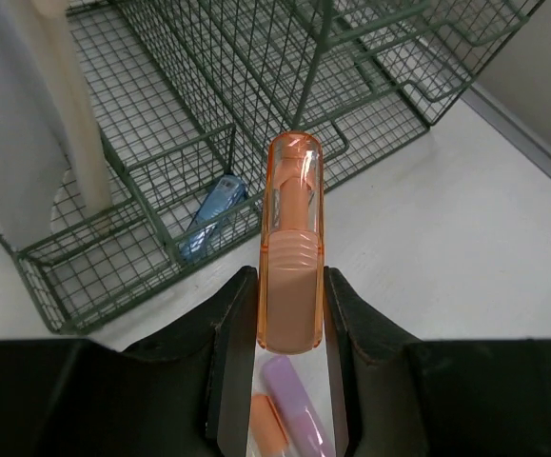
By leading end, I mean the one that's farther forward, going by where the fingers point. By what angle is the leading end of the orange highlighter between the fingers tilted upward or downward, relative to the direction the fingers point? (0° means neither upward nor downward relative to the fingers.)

34 deg up

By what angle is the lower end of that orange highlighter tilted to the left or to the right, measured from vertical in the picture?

0 deg

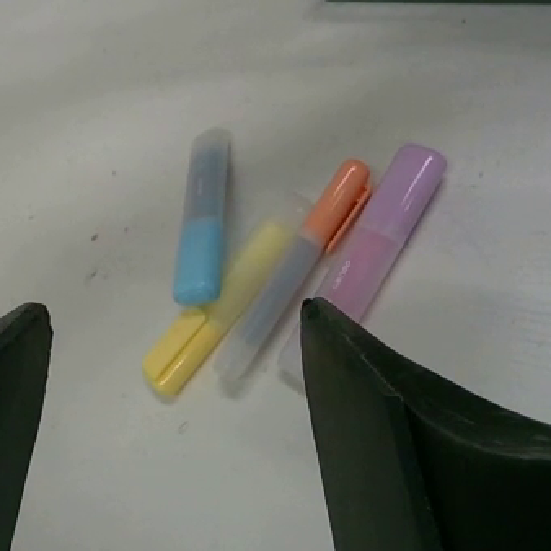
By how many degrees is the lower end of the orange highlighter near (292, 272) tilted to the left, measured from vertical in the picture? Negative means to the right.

35

